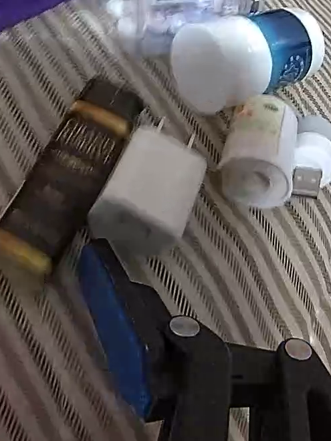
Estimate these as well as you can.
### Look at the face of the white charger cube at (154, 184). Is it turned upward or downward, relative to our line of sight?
up

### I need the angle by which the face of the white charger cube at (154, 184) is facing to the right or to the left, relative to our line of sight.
right by 20°

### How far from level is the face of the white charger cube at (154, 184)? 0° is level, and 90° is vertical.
3°

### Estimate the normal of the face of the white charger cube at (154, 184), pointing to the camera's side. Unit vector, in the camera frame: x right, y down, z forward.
[0.35, -0.30, -0.89]

